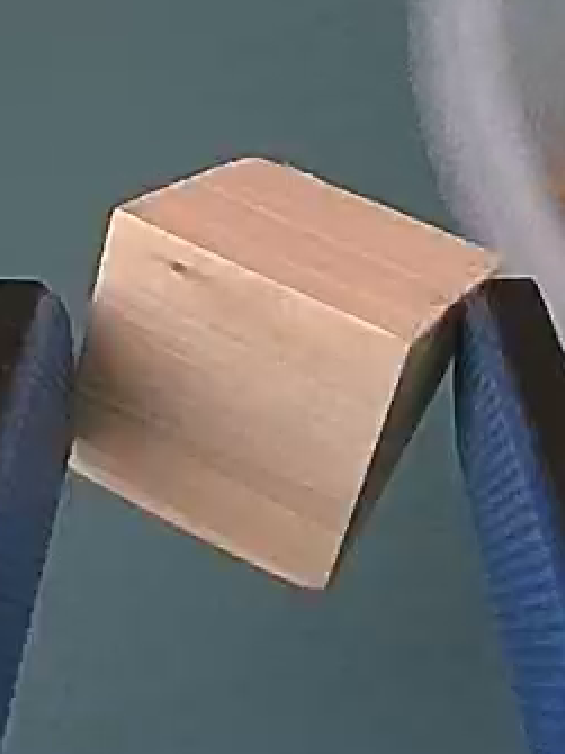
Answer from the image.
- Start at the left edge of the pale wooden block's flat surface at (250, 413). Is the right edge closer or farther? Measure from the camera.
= closer
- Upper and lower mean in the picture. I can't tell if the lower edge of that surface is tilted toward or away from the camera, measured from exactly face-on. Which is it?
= away
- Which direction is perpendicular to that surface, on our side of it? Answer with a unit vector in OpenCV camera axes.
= x=-0.40, y=0.45, z=-0.80
